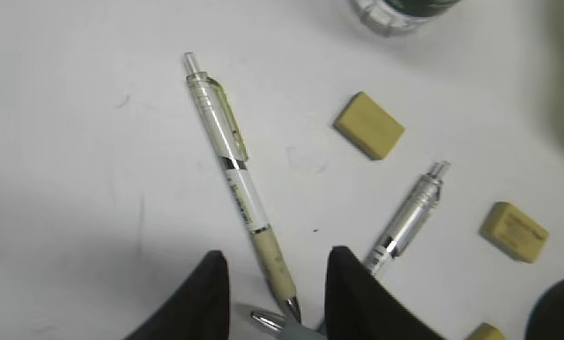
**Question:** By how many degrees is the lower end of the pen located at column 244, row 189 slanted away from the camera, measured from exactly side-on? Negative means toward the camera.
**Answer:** -1

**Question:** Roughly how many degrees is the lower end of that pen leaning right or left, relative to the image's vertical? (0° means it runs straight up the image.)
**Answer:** 20 deg right

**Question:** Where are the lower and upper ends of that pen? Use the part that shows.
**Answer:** column 294, row 324 and column 193, row 51

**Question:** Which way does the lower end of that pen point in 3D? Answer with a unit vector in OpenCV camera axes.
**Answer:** (0.35, 0.94, -0.03)

